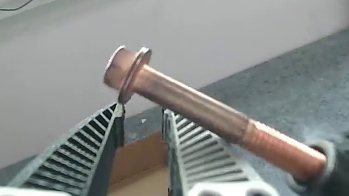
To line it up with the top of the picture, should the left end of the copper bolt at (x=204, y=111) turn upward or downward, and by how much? turn it 28 deg down
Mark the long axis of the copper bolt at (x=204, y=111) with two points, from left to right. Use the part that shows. (x=109, y=61) and (x=321, y=173)
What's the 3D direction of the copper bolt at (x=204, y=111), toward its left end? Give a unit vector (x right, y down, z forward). [-0.88, -0.46, -0.04]
